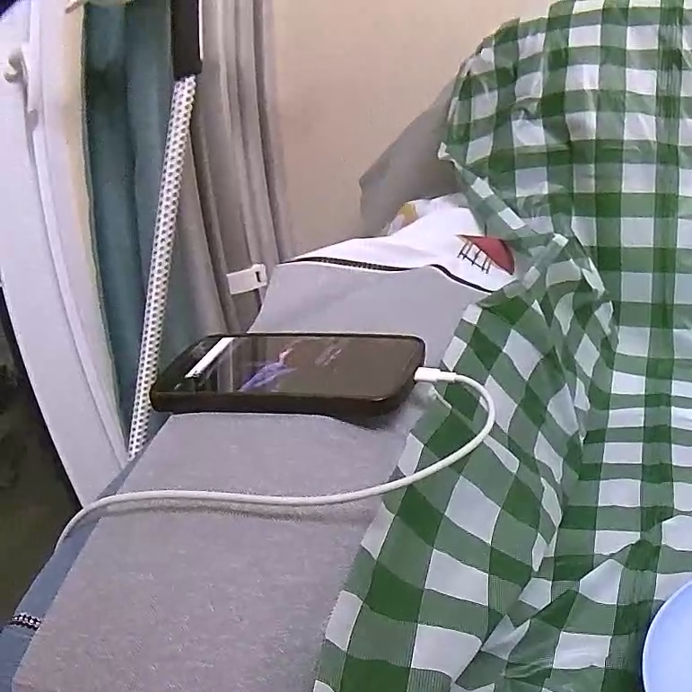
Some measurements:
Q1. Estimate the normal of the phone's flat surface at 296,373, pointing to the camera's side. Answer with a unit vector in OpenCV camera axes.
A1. x=-0.08, y=-0.89, z=-0.44

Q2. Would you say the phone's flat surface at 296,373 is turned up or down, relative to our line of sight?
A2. up

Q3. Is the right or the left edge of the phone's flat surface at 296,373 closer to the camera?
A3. right

